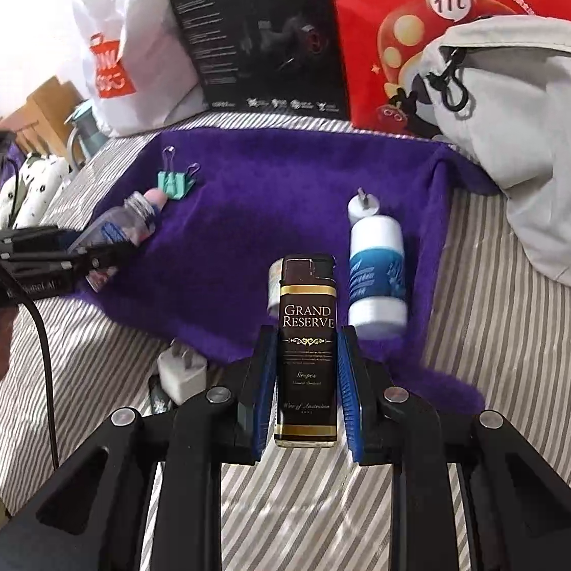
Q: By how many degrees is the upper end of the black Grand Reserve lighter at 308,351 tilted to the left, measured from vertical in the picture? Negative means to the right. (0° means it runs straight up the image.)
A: 1
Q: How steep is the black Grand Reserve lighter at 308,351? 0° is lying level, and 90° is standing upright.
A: 4 degrees
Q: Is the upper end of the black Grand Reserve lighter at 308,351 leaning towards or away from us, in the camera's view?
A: away from us
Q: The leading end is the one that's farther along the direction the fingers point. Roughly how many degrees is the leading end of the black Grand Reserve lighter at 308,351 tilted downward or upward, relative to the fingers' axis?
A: upward by 44 degrees
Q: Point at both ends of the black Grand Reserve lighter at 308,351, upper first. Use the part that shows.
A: 308,254 and 309,446
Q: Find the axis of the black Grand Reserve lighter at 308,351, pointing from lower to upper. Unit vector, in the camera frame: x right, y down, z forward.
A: x=0.03, y=-0.91, z=0.42
